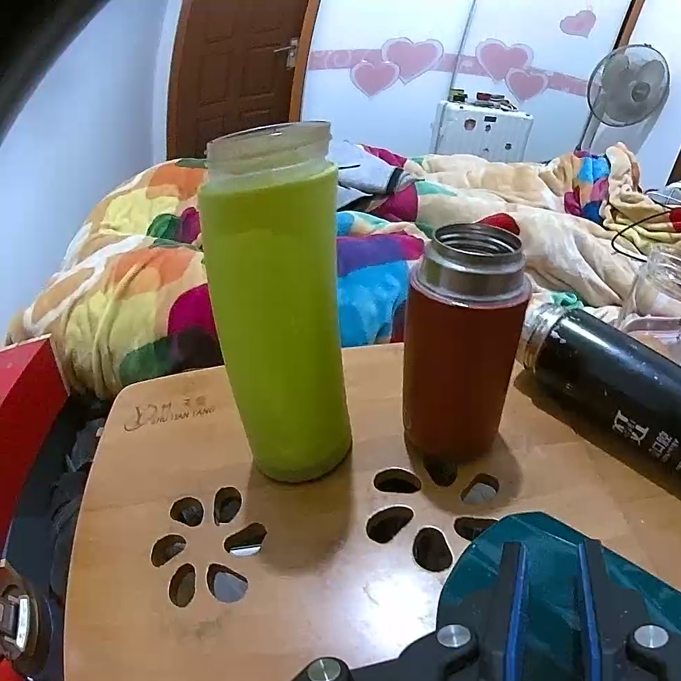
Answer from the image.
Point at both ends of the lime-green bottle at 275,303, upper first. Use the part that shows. 277,124 and 305,480
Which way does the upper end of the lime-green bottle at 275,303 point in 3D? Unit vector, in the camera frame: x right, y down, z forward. [-0.05, -0.85, -0.52]
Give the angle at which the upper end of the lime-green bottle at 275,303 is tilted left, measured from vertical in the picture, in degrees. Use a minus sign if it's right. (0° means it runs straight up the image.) 5
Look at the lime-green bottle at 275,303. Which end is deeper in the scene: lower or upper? the lower end
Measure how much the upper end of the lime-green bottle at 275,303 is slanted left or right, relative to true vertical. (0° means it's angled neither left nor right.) right by 1°
